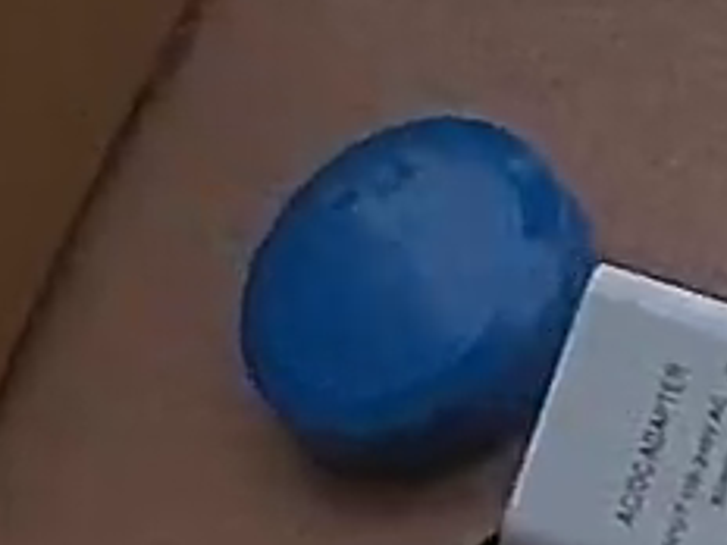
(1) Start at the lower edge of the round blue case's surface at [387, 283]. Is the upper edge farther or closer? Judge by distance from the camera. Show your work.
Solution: Normal (right, down, forward): x=-0.43, y=-0.51, z=-0.75
Result: farther
